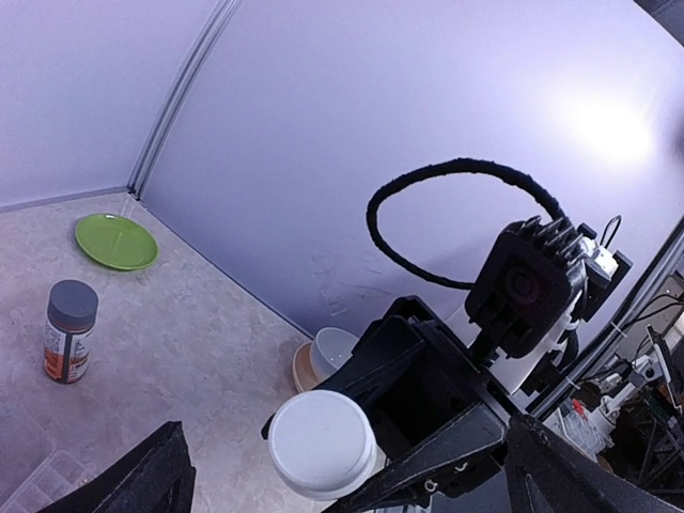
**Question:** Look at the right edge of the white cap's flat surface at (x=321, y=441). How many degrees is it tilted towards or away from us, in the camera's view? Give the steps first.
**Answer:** Normal (right, down, forward): x=-0.03, y=-0.57, z=-0.82
Result: towards us by 4 deg

